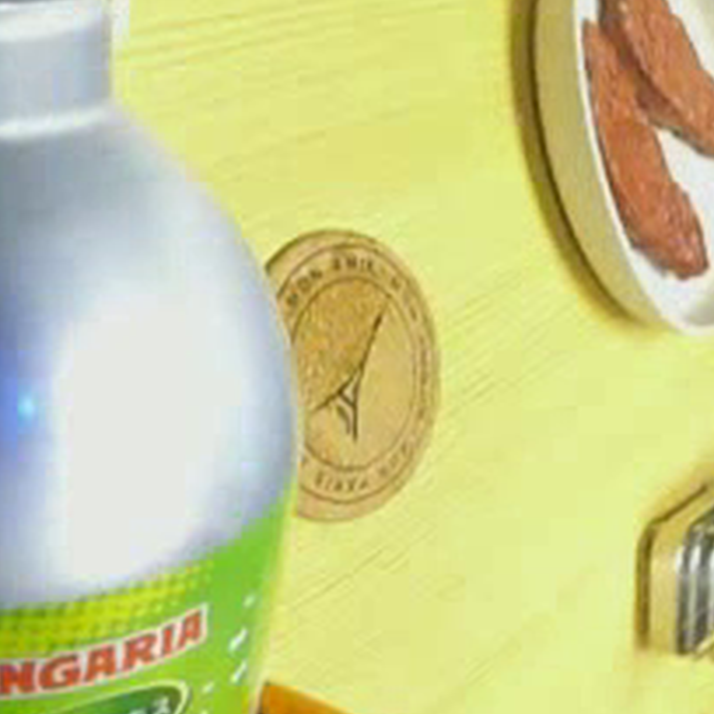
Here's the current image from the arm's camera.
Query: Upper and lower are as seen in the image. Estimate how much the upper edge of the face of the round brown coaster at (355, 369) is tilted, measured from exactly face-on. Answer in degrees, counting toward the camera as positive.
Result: -4
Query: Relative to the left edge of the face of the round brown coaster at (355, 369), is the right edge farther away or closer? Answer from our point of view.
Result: Farther away.
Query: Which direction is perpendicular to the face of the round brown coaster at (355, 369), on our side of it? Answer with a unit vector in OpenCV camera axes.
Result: [0.75, -0.06, -0.66]
